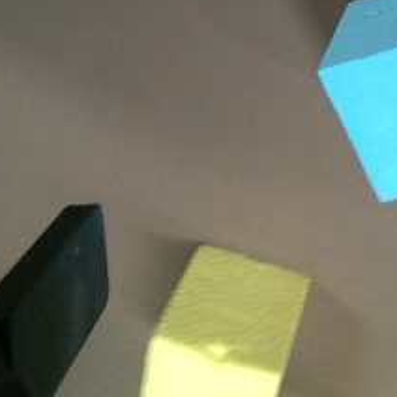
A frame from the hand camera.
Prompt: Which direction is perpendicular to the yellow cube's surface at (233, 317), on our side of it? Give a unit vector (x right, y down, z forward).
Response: x=0.11, y=-0.71, z=-0.69

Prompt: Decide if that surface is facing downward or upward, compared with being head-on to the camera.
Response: up

